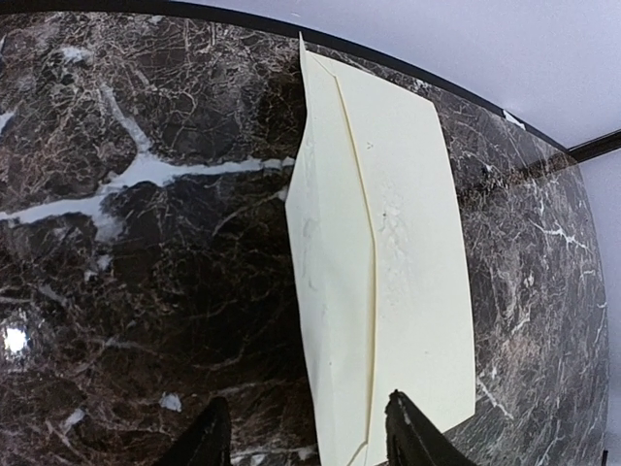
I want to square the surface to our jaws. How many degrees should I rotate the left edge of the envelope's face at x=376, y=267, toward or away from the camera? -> turn it away from the camera by 31°
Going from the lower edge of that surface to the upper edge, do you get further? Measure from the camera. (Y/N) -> Y
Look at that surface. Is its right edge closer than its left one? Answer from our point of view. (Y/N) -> N
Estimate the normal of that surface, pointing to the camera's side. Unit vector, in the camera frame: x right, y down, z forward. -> [0.51, -0.21, -0.83]
